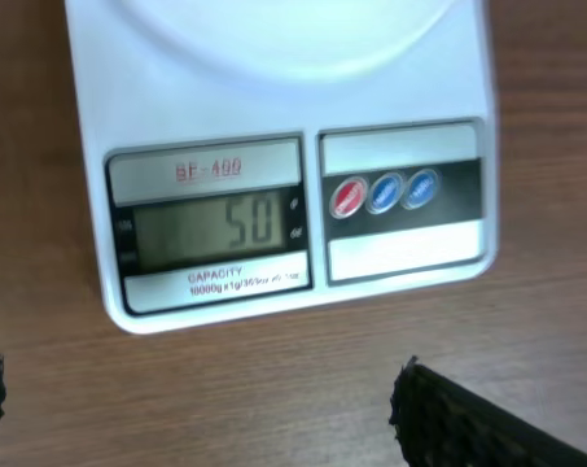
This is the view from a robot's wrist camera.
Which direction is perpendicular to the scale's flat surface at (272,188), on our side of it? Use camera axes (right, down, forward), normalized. [0.36, 0.09, -0.93]
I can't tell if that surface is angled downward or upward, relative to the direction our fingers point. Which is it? Up
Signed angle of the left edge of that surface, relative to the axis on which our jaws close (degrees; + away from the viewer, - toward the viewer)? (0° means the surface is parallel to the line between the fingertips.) -10
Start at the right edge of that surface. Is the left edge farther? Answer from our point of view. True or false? False
